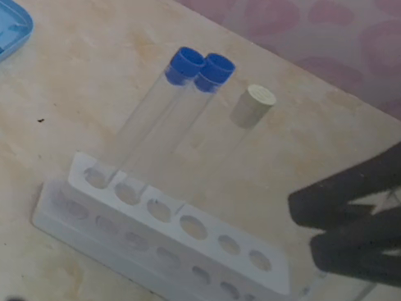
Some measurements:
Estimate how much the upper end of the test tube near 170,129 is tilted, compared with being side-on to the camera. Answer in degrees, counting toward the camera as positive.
35
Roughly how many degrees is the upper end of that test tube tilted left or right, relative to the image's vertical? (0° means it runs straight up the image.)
37 deg right.
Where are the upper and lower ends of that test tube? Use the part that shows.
225,57 and 118,197
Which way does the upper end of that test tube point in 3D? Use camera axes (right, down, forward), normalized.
[0.50, -0.65, -0.57]
